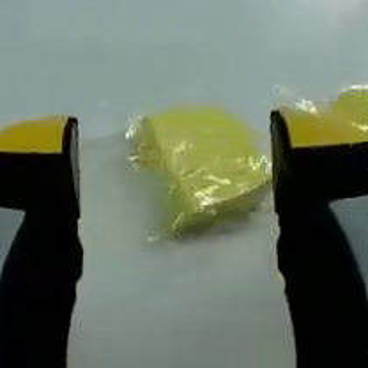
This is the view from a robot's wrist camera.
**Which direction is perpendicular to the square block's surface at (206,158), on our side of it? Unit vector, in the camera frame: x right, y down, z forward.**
x=0.29, y=-0.48, z=-0.83

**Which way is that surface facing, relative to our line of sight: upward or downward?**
Up.

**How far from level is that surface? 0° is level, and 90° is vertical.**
4 degrees.

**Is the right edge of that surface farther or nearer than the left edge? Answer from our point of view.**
Farther.

